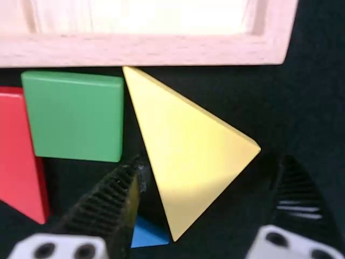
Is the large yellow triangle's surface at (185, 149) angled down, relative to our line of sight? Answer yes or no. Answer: yes
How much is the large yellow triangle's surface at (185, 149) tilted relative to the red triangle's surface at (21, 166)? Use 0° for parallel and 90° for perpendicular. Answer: 2°
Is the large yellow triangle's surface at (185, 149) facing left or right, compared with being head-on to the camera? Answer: right
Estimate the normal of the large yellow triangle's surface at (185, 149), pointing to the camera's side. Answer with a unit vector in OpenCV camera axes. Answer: x=0.10, y=0.45, z=-0.89
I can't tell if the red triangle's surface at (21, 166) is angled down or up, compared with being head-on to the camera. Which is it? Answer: down
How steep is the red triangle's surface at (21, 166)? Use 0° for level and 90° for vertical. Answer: 1°
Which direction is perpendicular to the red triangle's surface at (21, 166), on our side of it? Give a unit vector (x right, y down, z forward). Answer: x=0.11, y=0.48, z=-0.87
